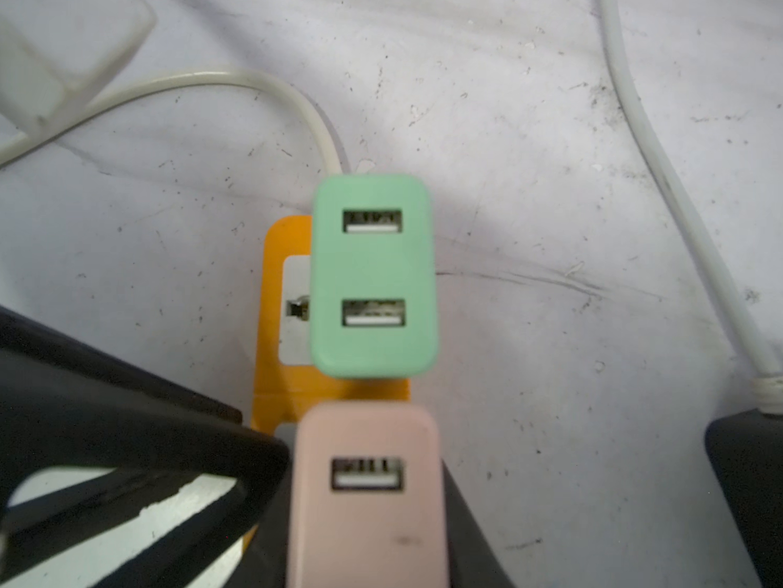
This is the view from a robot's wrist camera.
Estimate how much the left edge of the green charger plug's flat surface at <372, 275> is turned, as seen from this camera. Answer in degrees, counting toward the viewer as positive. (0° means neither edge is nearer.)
2
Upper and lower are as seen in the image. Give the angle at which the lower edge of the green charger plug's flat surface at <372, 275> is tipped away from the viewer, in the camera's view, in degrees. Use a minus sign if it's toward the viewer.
-16
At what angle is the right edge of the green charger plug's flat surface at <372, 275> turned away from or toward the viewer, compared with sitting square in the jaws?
0 deg
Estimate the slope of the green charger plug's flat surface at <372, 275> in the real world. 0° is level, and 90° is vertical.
1 deg
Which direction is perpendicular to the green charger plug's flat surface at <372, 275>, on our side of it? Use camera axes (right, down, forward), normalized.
(0.09, -0.22, -0.97)
